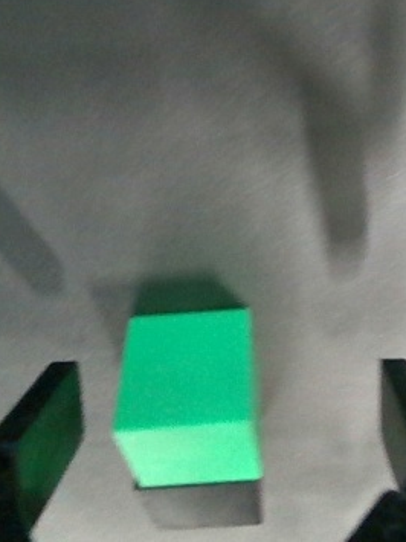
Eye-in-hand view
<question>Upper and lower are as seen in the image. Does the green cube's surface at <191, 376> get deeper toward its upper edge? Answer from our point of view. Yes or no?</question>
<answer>Yes</answer>
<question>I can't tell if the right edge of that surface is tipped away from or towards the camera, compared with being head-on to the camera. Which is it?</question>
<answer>Towards</answer>
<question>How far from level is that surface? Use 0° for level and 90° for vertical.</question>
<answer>86°</answer>
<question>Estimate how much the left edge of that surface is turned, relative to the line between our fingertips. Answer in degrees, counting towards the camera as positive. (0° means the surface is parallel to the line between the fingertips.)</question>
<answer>-3</answer>
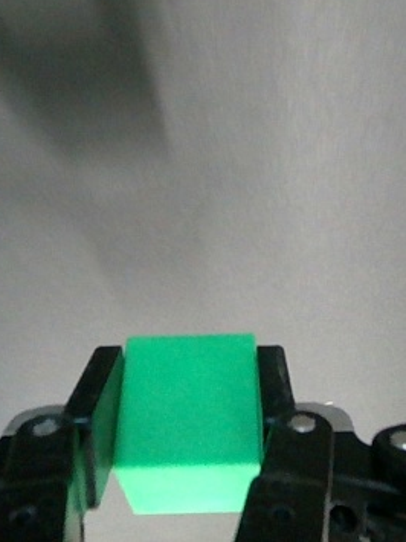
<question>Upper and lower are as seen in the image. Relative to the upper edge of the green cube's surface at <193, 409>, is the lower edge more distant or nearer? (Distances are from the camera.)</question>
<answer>Nearer</answer>
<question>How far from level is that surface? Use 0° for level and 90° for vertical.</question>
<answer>89°</answer>
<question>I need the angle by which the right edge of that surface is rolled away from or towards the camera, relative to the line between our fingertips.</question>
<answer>2° towards</answer>
